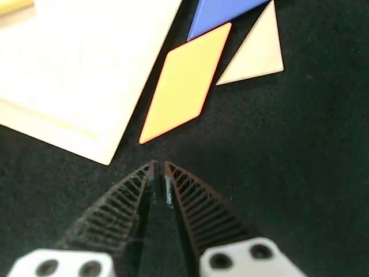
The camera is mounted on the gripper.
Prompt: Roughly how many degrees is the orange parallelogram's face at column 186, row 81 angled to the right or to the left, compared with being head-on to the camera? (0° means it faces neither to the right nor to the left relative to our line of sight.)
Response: Right by 4 deg

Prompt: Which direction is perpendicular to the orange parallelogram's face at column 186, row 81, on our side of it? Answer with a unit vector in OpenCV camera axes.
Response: (0.06, 0.18, -0.98)

